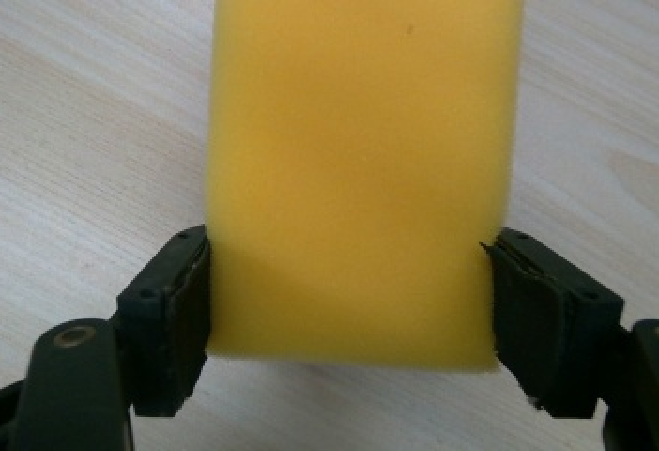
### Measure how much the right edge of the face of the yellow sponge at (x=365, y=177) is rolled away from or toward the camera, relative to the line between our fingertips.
toward the camera by 3°

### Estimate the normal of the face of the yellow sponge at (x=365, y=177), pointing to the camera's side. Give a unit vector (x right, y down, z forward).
(0.00, 0.04, -1.00)

